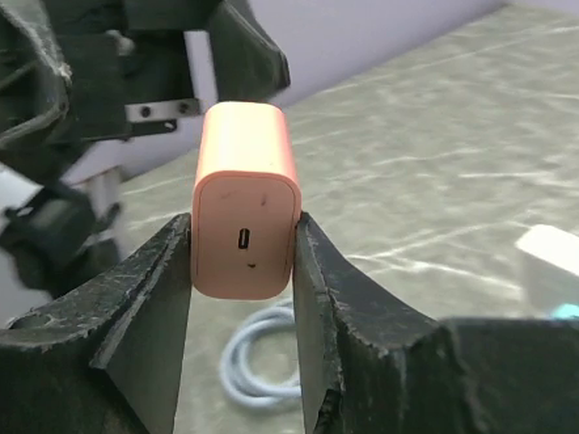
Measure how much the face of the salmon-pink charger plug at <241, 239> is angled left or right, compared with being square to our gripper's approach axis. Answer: 3 degrees right
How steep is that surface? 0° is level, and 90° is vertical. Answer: 87 degrees
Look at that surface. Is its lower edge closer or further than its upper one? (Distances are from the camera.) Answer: Further
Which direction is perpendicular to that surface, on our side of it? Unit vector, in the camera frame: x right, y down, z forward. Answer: [0.08, 0.57, -0.82]
